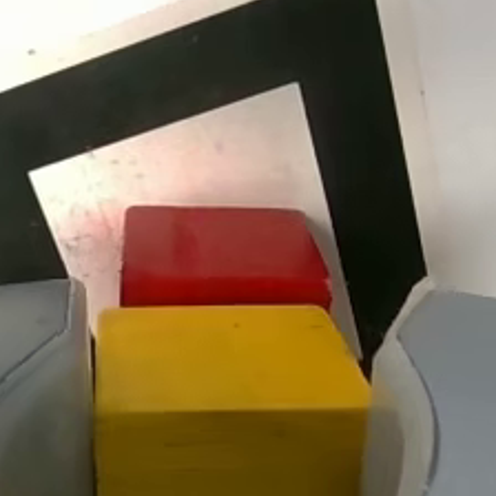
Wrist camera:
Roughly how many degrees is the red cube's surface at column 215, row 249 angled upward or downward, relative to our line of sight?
68 degrees up
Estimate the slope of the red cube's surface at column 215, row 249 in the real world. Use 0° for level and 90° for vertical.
90 degrees
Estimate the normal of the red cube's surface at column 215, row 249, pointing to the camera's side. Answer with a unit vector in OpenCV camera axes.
(0.07, -0.93, -0.37)
